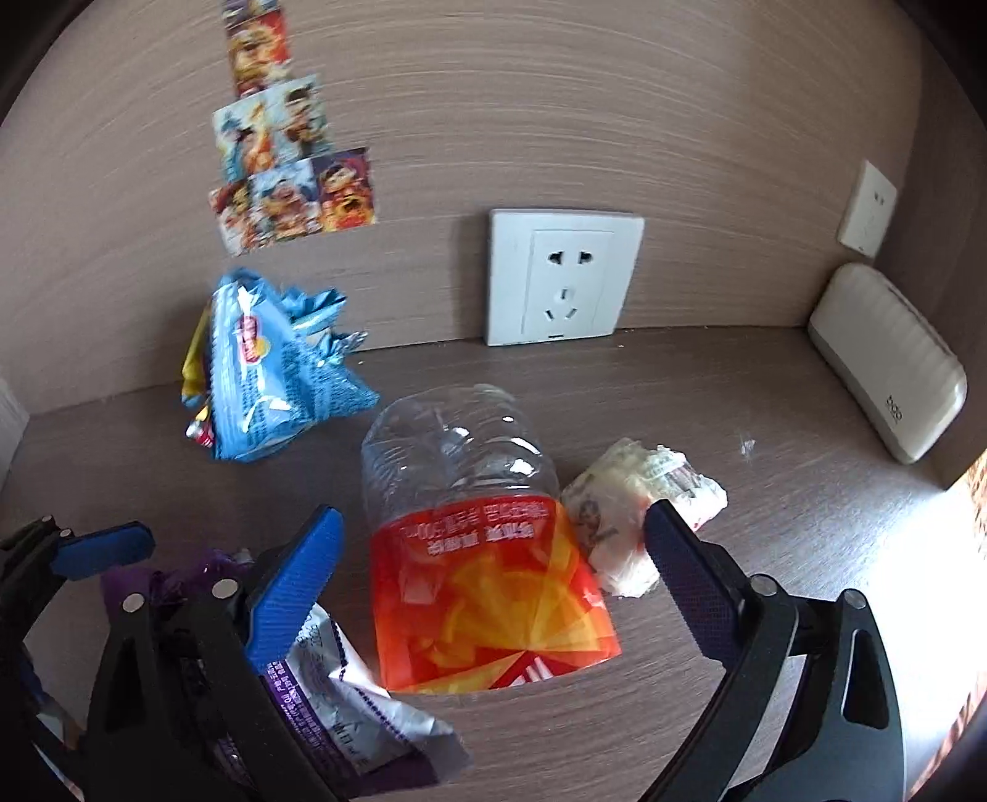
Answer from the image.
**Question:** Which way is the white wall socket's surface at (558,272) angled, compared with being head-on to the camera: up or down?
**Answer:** down

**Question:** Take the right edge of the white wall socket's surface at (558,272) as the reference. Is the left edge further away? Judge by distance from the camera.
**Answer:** no

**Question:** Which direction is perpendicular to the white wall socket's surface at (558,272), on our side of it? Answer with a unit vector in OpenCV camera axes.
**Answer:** x=0.20, y=0.73, z=-0.66

